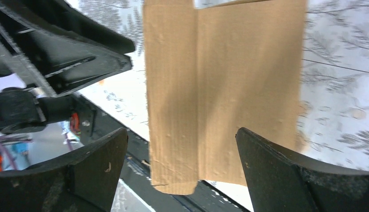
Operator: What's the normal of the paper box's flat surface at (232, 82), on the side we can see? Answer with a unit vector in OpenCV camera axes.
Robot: [-0.18, 0.17, -0.97]
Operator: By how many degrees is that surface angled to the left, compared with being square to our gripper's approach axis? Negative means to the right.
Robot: 13
